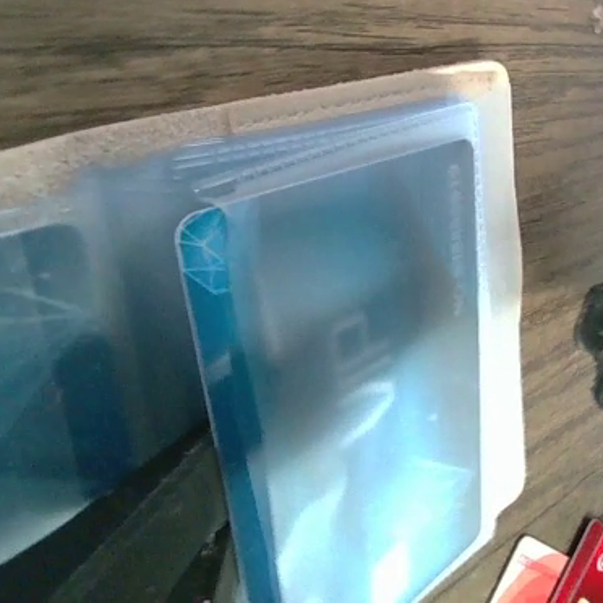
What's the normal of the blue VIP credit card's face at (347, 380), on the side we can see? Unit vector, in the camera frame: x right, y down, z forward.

(0.59, 0.24, -0.77)

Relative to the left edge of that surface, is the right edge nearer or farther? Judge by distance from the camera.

Farther.

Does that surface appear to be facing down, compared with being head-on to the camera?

Yes.

